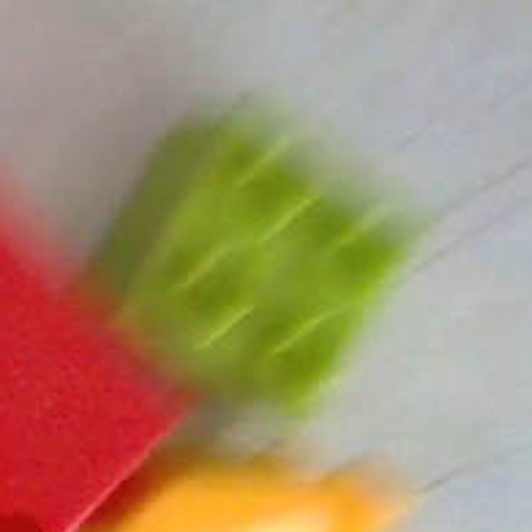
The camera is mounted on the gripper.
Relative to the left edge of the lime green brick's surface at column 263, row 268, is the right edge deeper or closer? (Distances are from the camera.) deeper
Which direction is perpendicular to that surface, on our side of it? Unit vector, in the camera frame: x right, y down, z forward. x=0.46, y=0.00, z=-0.89
